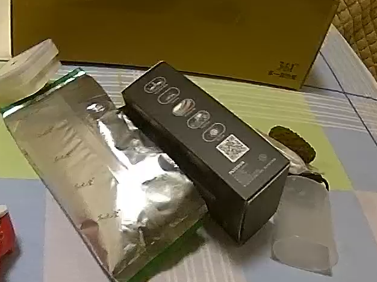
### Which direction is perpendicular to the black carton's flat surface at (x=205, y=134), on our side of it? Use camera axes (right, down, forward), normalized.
[-0.04, -0.55, -0.83]

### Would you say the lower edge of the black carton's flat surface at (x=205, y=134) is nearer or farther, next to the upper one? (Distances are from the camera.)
nearer

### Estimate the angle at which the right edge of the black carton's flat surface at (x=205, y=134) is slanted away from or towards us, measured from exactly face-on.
1 degree towards us

